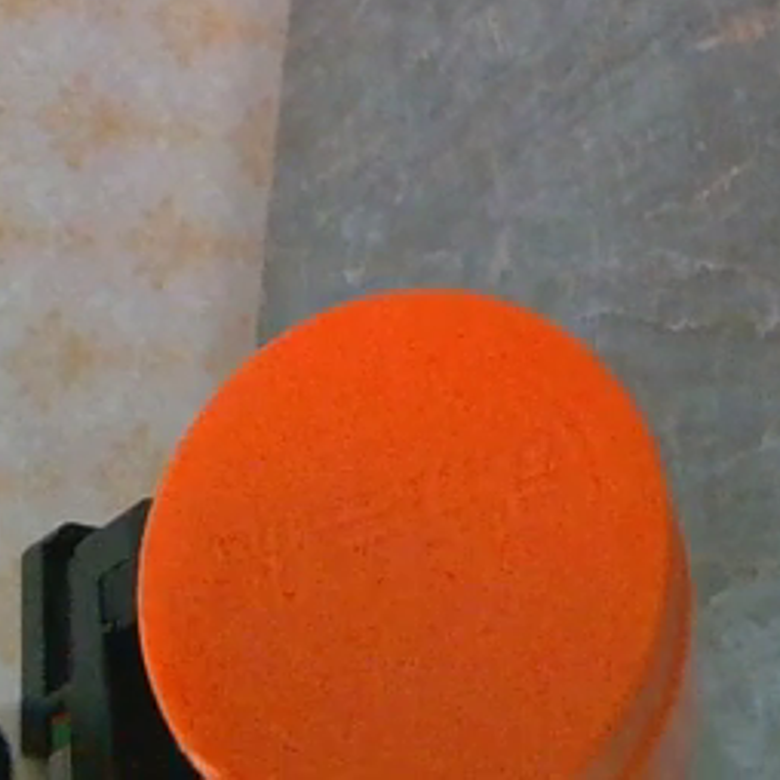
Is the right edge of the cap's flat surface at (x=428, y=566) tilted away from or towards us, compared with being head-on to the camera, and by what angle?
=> 10° towards us
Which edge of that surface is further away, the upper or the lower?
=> the upper edge
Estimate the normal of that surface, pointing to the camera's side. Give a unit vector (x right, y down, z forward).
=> (-0.20, -0.38, -0.90)
